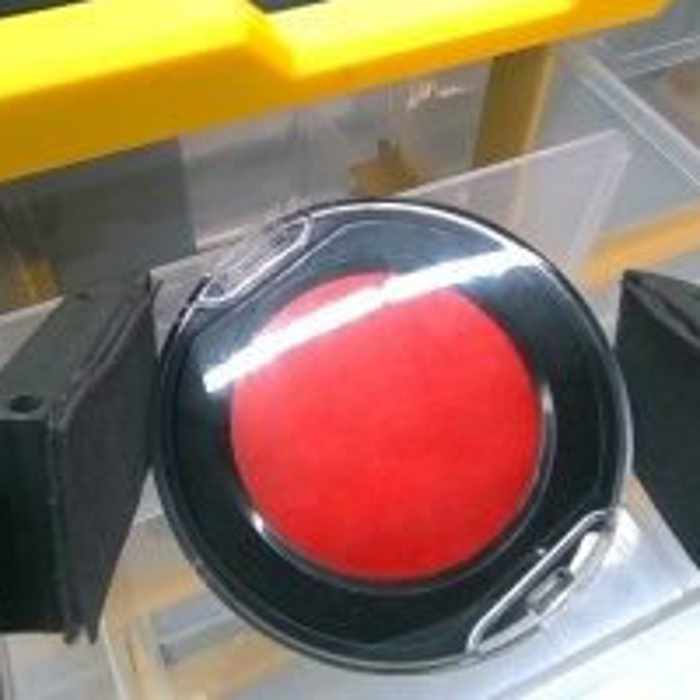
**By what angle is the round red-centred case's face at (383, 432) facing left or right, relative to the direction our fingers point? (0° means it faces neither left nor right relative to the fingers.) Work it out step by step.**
Normal (right, down, forward): (0.07, -0.22, -0.97)
Fingers: (-0.05, -0.39, 0.92)
Result: right by 1 deg

